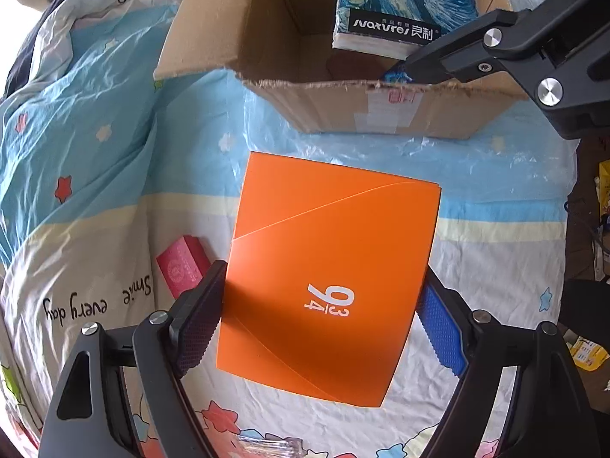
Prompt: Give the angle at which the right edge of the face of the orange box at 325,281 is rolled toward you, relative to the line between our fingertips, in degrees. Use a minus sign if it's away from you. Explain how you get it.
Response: Normal (right, down, forward): (-0.16, 0.04, -0.99)
Line between the fingertips: (1.00, 0.01, -0.04)
Result: 7

